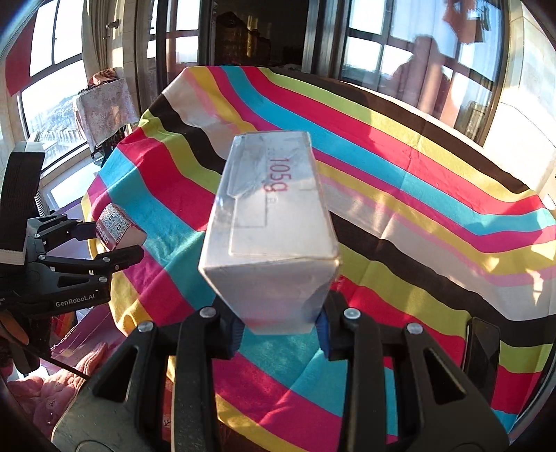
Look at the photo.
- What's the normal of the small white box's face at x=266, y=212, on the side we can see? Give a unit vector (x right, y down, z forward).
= (-0.06, -0.57, -0.82)
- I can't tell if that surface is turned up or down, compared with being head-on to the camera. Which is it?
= Up.
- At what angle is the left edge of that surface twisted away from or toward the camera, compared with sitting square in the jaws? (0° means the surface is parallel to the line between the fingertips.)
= 3° away from the camera.
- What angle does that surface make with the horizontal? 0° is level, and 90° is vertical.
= 13°.
